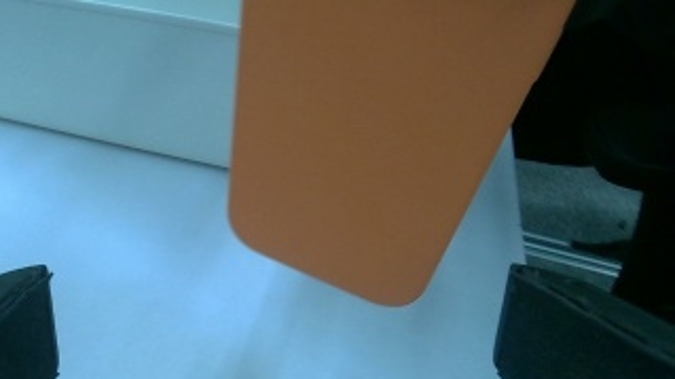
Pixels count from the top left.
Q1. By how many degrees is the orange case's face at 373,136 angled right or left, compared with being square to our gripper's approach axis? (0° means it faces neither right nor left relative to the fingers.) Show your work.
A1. Normal (right, down, forward): [-0.30, 0.42, -0.86]
Fingers: [-0.23, -0.17, 0.96]
Result: Left by 30°

